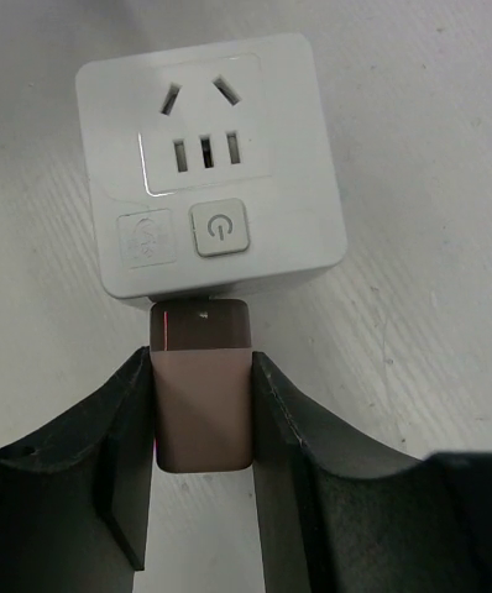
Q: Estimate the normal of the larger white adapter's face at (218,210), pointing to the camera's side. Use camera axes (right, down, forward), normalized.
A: (0.07, -0.08, -0.99)
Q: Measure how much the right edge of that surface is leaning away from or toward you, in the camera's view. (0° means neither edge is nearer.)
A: 1° away from me.
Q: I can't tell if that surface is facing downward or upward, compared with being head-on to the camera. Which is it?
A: Upward.
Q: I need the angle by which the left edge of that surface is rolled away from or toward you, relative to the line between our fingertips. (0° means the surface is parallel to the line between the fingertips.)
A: 0°.
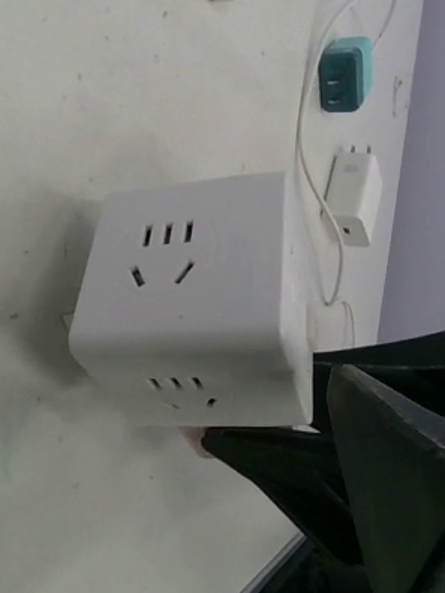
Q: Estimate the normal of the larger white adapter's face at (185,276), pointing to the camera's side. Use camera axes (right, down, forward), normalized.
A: (-0.22, -0.51, -0.84)
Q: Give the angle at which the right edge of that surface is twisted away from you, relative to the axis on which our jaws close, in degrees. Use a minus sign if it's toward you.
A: -16
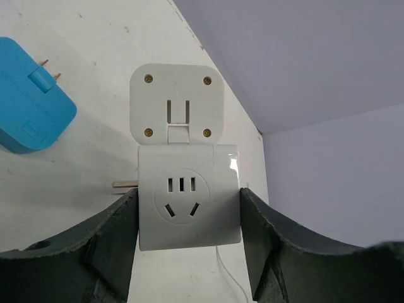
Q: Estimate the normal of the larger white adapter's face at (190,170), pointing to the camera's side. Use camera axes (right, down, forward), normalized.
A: (0.16, -0.11, -0.98)
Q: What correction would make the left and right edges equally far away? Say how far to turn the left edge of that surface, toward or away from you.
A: Turn it 7° away from me.
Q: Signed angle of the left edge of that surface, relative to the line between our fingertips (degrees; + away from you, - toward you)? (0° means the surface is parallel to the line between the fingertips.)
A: -9
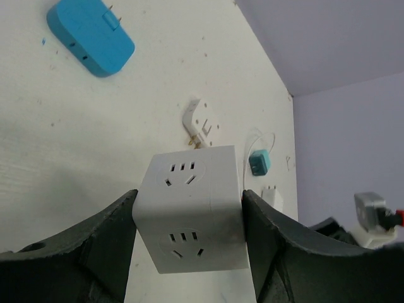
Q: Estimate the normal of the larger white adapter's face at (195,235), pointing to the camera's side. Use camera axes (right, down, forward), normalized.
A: (-0.04, 0.53, -0.85)
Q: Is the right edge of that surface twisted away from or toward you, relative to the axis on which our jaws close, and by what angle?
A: 2° toward me.
